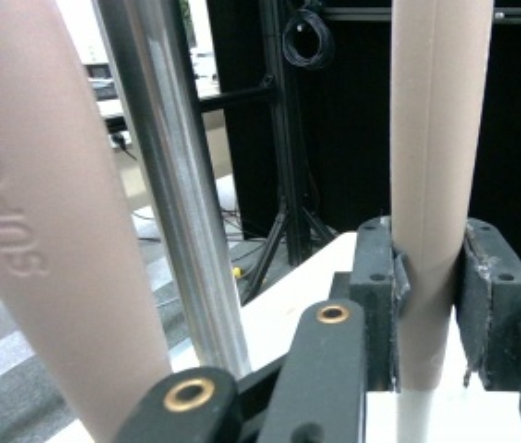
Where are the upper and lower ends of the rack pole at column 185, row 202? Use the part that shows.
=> column 136, row 0 and column 229, row 380
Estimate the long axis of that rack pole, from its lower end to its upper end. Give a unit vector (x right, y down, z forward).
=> [-0.14, -0.90, -0.41]
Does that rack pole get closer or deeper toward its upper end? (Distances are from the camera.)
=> closer
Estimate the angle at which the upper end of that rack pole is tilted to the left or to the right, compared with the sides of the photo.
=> left by 14°
